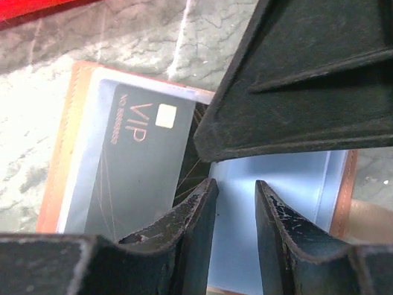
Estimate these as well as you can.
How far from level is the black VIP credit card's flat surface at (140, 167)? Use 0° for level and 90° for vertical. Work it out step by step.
Normal (right, down, forward): (-0.06, -0.05, -1.00)
Up: (-0.06, -0.04, -1.00)
Result: 0°
